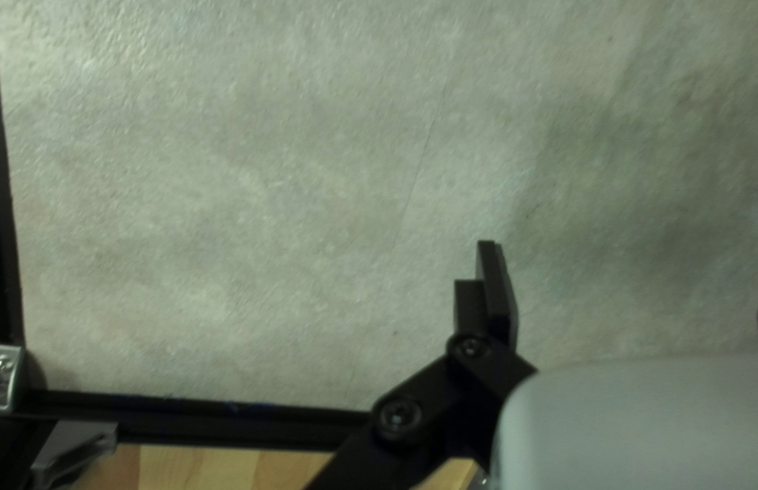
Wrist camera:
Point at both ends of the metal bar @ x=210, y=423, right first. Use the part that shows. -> x=366, y=437 and x=14, y=404
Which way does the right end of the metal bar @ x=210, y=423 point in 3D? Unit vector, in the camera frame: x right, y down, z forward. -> (0.95, 0.22, 0.22)
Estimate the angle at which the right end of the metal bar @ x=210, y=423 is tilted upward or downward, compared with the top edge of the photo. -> 5° downward
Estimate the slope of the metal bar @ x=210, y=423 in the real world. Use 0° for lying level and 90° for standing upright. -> 0°
